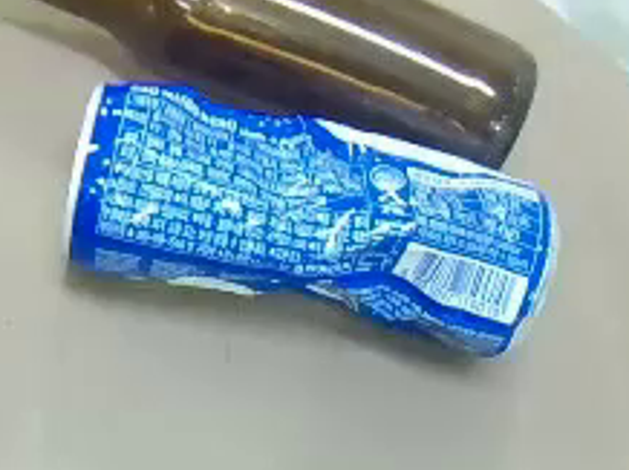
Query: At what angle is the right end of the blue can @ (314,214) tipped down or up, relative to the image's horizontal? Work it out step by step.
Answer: Ends: right (548,282); left (76,161)
Result: down by 14°
